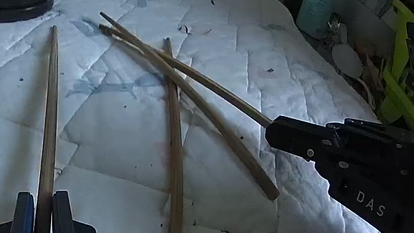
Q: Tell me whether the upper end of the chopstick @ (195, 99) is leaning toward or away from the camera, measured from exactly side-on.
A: Away.
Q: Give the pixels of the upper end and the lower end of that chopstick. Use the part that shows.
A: (101, 12) and (277, 197)
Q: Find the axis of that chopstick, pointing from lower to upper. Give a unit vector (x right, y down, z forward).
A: (-0.64, -0.67, 0.38)
